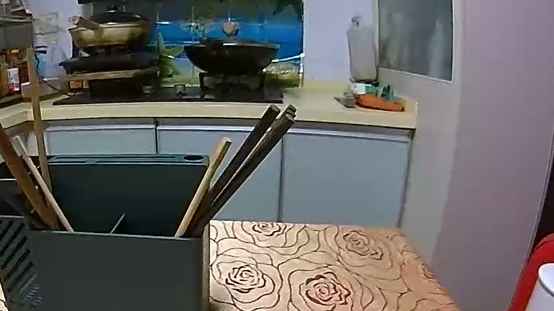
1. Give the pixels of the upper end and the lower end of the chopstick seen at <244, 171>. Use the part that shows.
<295, 109> and <191, 233>
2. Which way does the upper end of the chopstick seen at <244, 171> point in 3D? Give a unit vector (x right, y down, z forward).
x=0.60, y=-0.69, z=-0.41
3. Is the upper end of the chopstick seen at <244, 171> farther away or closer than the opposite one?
closer
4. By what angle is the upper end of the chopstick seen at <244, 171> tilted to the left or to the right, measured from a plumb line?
34° to the right
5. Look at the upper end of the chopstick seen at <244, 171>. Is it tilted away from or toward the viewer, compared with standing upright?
toward the viewer
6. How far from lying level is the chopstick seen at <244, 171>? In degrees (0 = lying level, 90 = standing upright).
53°
